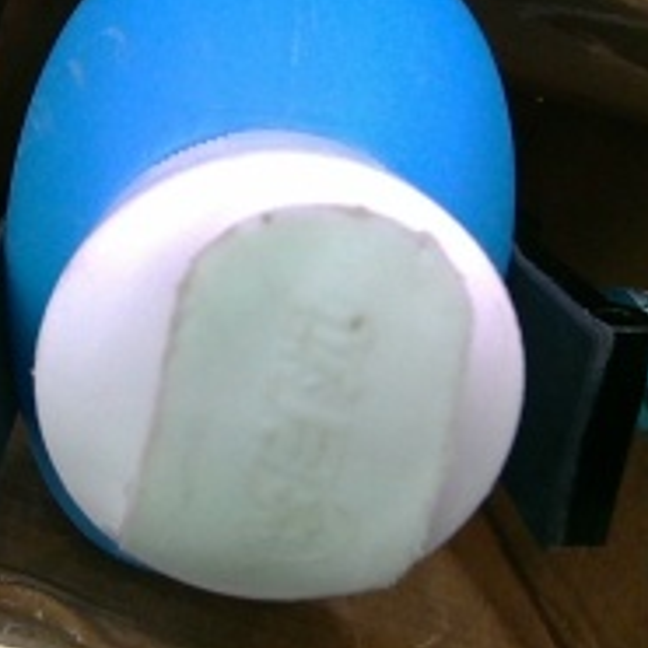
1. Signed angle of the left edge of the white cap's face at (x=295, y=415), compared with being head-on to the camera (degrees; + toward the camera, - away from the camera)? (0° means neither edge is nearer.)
8
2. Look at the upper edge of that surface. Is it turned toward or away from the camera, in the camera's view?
Toward.
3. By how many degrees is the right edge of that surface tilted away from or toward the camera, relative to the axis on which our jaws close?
Toward by 2°.
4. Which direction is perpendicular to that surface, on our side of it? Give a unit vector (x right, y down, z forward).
x=0.16, y=0.33, z=-0.93
